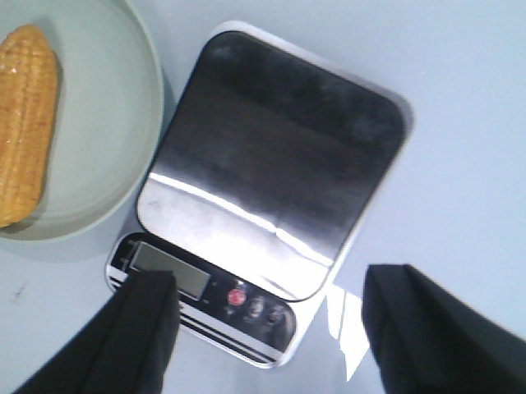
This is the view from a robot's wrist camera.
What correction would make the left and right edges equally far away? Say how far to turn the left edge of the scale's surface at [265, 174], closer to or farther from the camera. Turn it 5° closer to the camera
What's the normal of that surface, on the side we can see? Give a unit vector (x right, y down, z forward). x=-0.10, y=0.14, z=-0.99
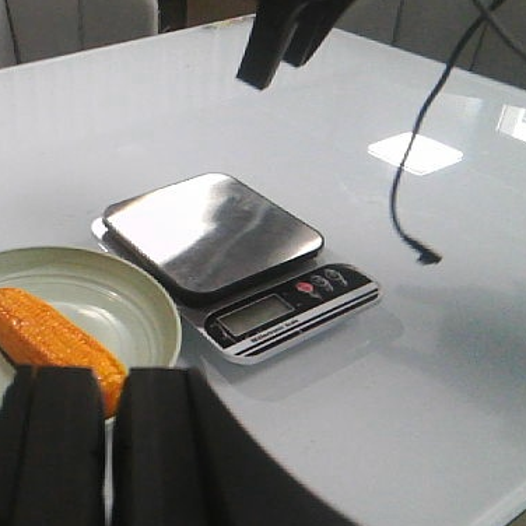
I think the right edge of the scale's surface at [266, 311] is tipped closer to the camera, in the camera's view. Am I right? No
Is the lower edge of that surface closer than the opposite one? Yes
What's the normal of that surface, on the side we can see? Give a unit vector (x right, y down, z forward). x=0.18, y=-0.75, z=-0.63
